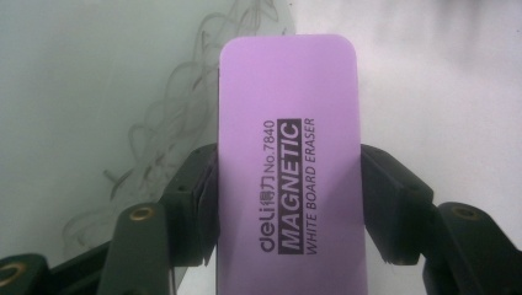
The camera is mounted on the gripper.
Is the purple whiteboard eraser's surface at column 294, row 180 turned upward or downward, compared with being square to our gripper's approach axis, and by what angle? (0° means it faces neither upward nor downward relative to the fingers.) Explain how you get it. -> Normal (right, down, forward): [0.02, -0.09, -1.00]
Fingers: [0.00, -0.30, 0.95]
Result: Up by 23 degrees
